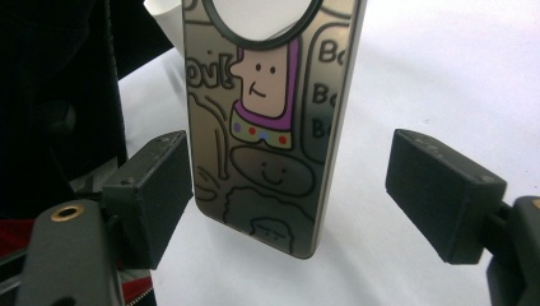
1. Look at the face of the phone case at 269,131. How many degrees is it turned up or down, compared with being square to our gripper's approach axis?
4° down
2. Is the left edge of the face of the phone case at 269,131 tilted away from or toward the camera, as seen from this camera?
away from the camera
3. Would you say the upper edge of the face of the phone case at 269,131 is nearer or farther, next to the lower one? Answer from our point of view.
nearer
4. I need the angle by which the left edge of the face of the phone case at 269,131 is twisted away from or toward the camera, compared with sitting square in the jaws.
27° away from the camera
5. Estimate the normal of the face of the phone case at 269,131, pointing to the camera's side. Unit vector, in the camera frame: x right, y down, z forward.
[-0.44, 0.32, -0.84]
